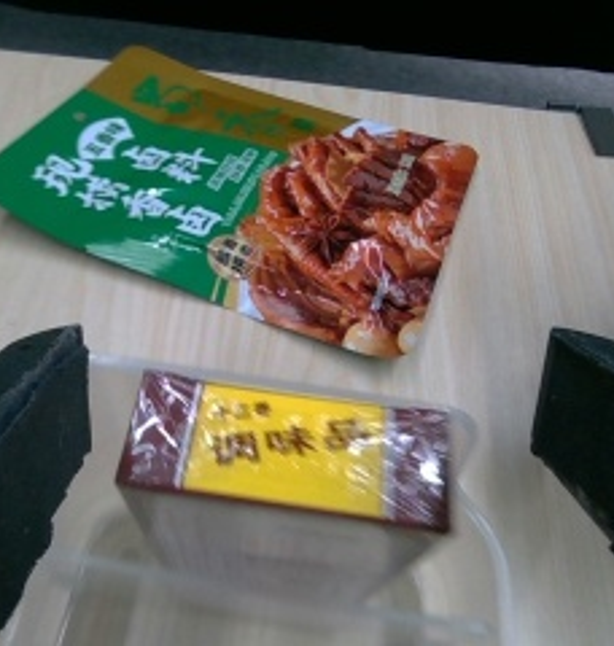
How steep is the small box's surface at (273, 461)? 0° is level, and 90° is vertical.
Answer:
5 degrees
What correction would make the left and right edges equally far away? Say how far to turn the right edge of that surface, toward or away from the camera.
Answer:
Turn it 5 degrees toward the camera
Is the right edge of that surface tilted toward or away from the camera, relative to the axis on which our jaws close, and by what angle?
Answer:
3 degrees away from the camera
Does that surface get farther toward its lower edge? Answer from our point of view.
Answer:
No
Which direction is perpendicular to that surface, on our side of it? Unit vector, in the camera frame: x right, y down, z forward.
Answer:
(0.13, -0.48, -0.87)
